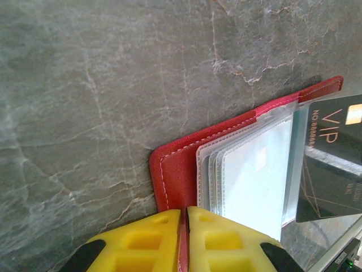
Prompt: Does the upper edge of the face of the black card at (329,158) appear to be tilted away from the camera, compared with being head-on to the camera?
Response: Nope

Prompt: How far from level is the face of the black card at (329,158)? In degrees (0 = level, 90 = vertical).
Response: 38°

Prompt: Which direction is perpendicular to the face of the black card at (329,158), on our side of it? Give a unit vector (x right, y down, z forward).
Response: x=0.00, y=0.40, z=-0.91

